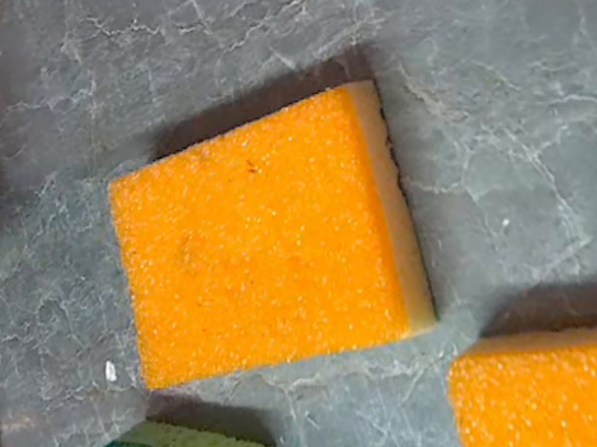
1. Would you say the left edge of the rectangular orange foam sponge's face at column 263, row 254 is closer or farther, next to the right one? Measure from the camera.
Farther.
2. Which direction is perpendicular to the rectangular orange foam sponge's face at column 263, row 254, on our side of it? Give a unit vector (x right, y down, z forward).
x=-0.66, y=0.20, z=-0.72
